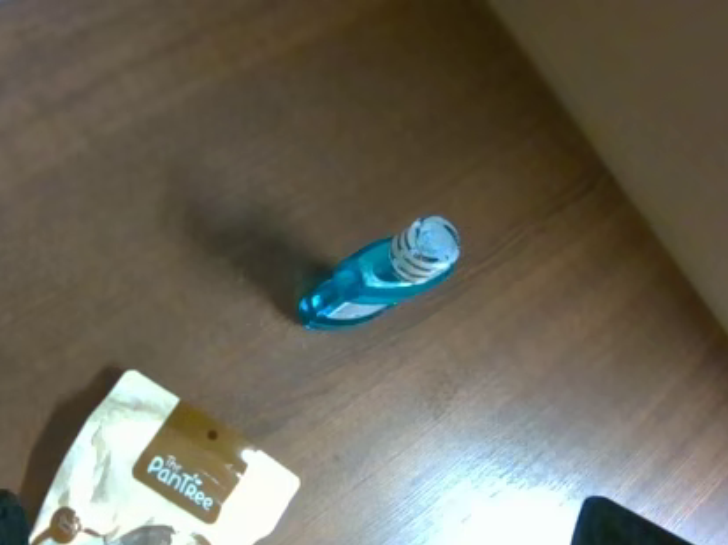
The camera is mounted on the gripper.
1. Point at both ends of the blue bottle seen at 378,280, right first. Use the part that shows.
459,236 and 301,321
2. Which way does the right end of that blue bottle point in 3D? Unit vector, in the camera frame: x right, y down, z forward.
[0.50, -0.29, -0.81]
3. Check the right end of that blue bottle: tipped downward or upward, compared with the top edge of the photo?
upward
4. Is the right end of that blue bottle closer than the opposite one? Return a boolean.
true
